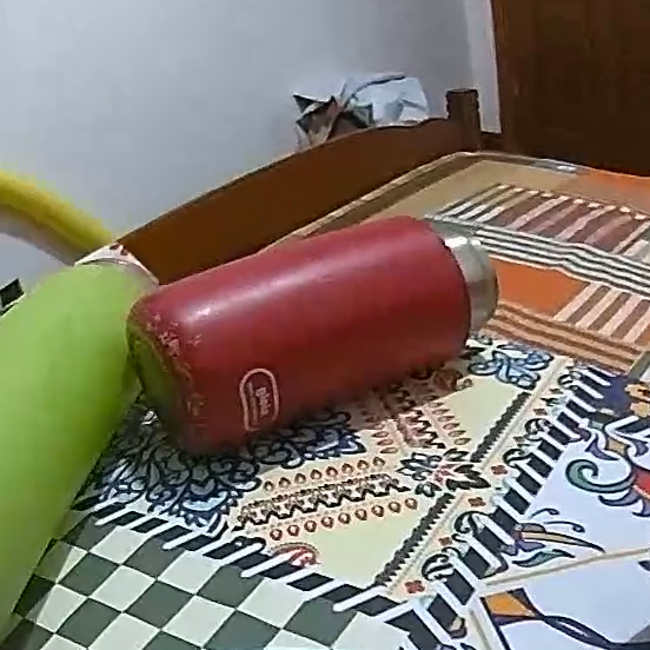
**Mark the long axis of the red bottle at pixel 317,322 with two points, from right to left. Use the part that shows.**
493,266 and 146,394

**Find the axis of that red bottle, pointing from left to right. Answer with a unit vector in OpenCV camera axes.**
x=0.85, y=-0.34, z=0.40

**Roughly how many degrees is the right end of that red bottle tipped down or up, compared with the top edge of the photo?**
20 deg up.

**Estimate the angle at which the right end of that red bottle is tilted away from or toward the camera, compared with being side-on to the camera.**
25 deg away.

